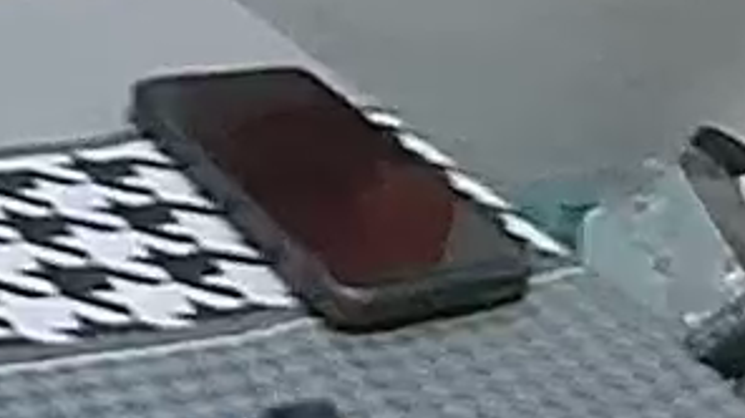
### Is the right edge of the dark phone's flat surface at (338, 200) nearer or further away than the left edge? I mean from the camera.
further away

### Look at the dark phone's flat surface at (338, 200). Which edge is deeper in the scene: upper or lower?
the upper edge

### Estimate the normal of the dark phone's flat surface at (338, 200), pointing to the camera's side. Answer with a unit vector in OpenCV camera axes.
x=0.15, y=-0.88, z=-0.44

